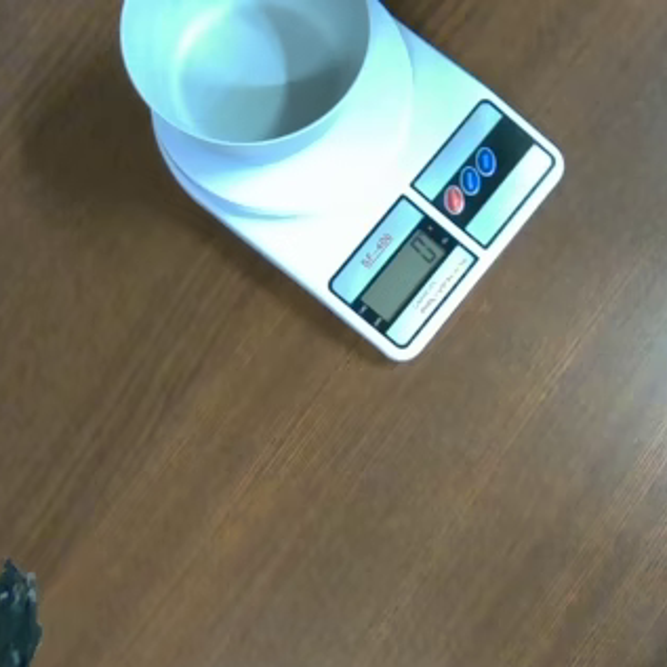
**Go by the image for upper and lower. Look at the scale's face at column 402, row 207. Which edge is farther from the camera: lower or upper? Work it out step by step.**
Normal (right, down, forward): x=0.05, y=-0.11, z=-0.99
Result: upper

